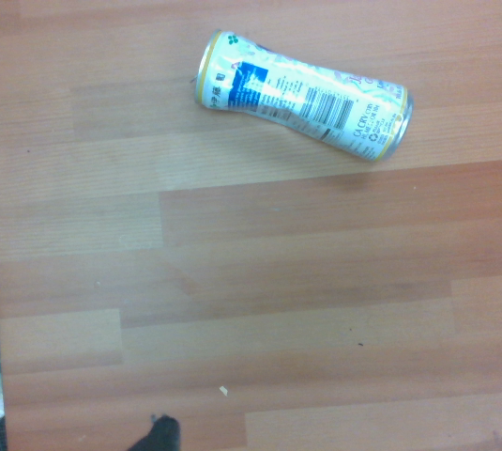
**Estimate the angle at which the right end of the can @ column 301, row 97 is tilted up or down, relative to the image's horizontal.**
18 degrees down

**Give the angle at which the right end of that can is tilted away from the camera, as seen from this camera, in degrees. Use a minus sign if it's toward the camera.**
1

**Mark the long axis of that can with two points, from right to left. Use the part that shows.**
column 406, row 132 and column 200, row 63

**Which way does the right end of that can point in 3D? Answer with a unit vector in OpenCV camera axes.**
(0.94, 0.34, 0.01)

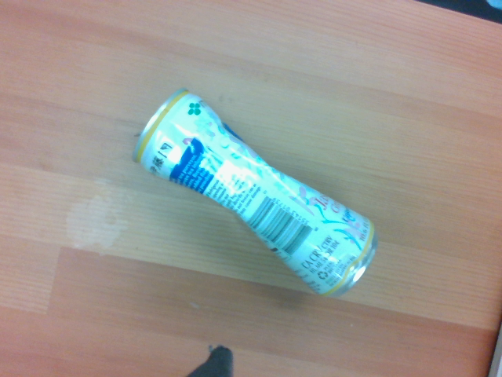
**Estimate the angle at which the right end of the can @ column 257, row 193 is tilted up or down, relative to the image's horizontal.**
37 degrees down

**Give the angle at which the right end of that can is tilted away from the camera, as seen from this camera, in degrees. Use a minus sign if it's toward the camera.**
4

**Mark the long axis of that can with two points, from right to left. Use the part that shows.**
column 364, row 272 and column 153, row 116

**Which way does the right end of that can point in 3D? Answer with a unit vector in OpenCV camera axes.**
(0.80, 0.59, 0.05)

